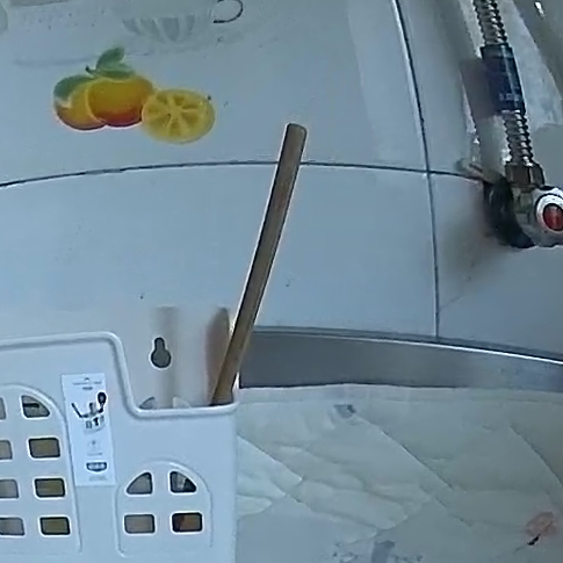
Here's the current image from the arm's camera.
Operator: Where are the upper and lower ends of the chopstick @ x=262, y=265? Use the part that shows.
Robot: x=299, y=124 and x=218, y=406
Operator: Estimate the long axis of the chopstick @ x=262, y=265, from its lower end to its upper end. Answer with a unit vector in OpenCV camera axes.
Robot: x=0.31, y=-0.87, z=-0.39
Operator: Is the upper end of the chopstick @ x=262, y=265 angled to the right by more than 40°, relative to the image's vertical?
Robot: No
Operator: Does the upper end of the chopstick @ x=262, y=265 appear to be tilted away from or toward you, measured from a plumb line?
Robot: Toward me
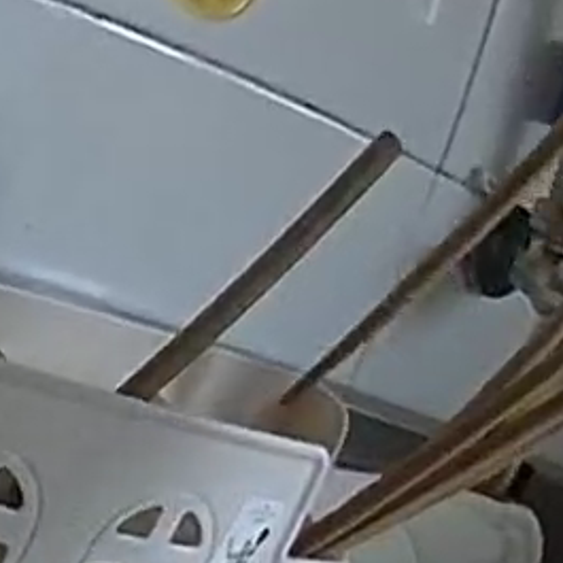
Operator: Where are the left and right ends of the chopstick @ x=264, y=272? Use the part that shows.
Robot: x=128, y=401 and x=395, y=138
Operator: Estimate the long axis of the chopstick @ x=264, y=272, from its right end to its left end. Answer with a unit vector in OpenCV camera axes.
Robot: x=-0.75, y=0.67, z=-0.01
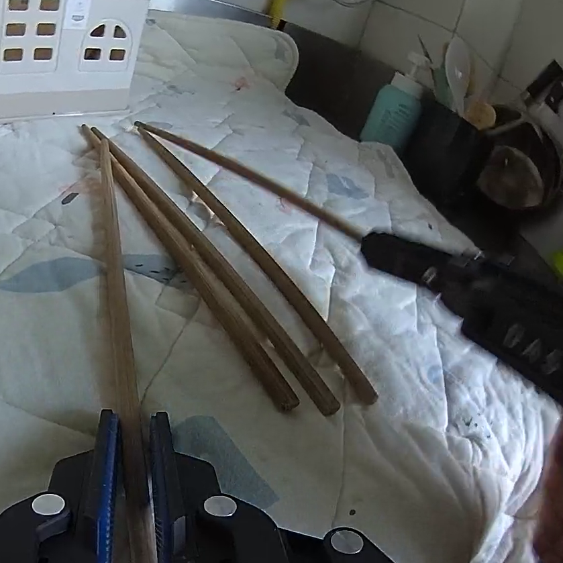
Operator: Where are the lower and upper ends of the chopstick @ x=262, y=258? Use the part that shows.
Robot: x=374, y=402 and x=136, y=126
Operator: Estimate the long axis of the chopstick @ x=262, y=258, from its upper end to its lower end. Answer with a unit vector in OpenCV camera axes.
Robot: x=0.57, y=0.67, z=-0.47
